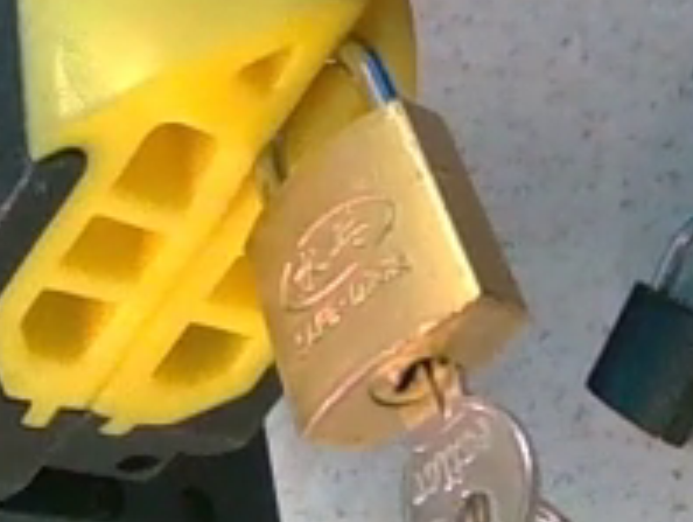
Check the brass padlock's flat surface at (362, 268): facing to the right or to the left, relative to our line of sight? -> left
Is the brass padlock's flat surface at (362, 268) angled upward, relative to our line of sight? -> yep
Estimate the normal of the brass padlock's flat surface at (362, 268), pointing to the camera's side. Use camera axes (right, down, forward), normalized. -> x=-0.67, y=-0.26, z=-0.70
